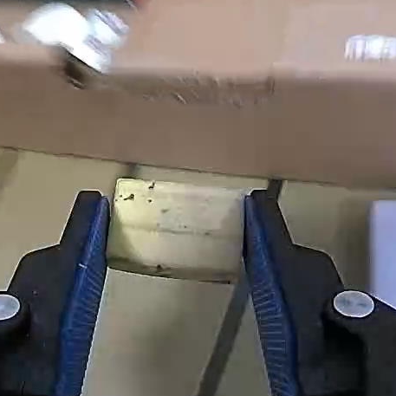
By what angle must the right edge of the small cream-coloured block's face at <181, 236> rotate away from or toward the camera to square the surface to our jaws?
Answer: turn it away from the camera by 7 deg
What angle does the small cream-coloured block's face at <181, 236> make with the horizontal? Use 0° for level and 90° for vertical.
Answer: 19 deg
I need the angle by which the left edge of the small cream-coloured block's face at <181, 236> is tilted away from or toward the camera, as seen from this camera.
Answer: away by 6 deg
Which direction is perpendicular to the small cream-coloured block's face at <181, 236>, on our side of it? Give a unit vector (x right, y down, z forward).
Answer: [-0.07, -0.12, -0.99]
